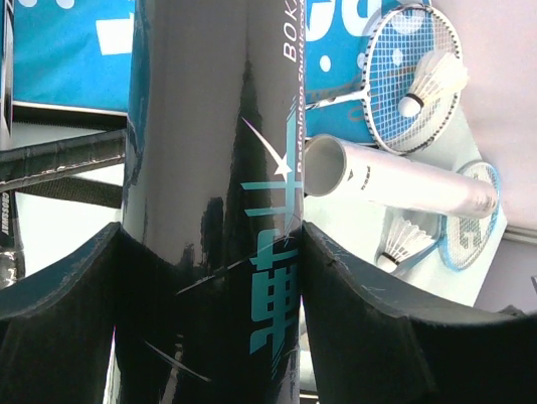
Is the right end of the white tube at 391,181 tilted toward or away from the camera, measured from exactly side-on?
Away
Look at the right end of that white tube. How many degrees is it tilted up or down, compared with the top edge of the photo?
14 deg down
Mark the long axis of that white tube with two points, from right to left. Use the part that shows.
496,206 and 302,159
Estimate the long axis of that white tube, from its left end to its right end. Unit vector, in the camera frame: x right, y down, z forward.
(0.73, 0.10, 0.68)
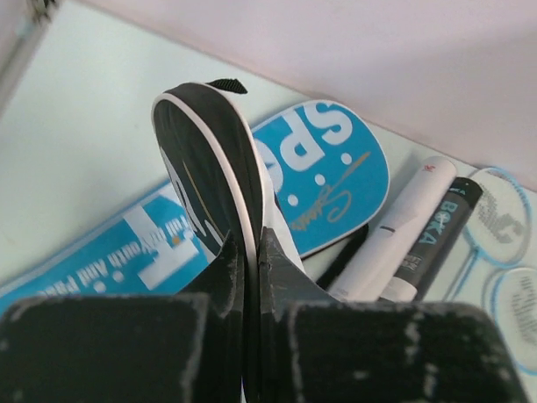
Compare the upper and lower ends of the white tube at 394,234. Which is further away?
Upper
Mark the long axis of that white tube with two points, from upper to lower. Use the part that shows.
446,159 and 344,305
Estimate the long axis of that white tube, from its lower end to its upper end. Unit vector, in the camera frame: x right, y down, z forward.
(0.63, -0.63, 0.45)
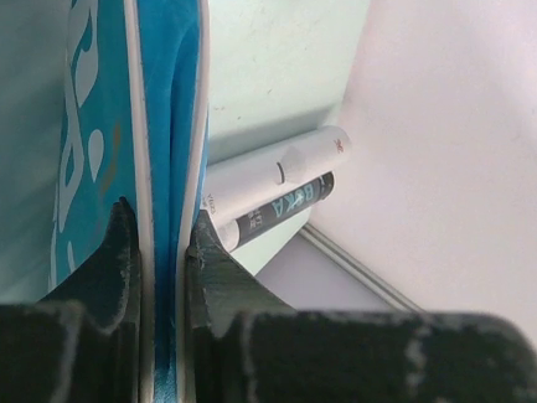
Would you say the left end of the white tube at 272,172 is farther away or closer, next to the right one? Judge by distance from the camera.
Closer
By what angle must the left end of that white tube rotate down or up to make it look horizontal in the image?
Turn it 23 deg up
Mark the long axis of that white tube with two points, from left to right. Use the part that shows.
199,202 and 349,139
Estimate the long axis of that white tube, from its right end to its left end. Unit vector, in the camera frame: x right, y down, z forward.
(-0.52, 0.26, -0.81)
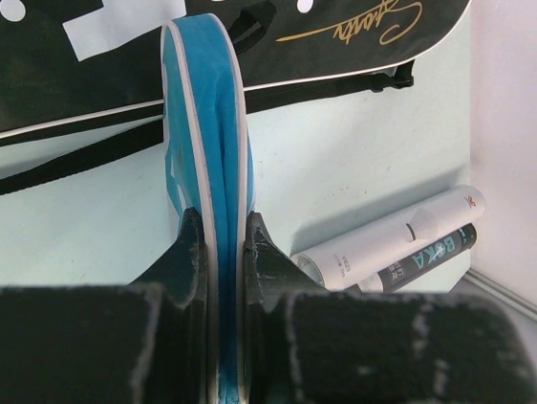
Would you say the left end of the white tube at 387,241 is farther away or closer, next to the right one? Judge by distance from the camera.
Closer
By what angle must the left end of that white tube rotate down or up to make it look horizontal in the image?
Turn it 26 deg up
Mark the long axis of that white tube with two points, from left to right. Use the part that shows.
303,282 and 481,194
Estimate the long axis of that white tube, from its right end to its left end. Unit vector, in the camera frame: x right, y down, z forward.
(-0.79, 0.26, -0.56)
